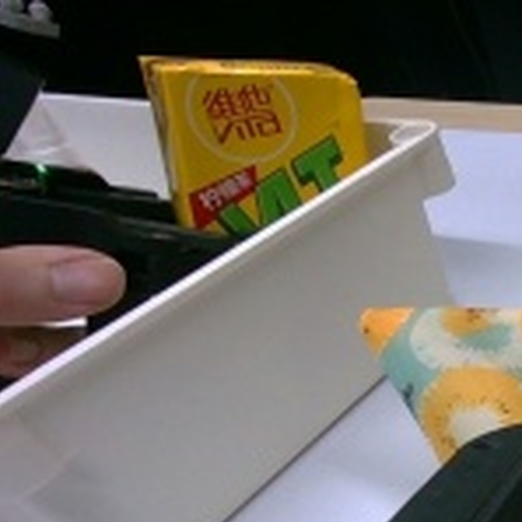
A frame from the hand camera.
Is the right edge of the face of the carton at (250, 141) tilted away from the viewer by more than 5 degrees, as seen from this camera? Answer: yes
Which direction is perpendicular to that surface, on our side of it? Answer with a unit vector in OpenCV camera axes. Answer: [0.26, 0.14, -0.95]
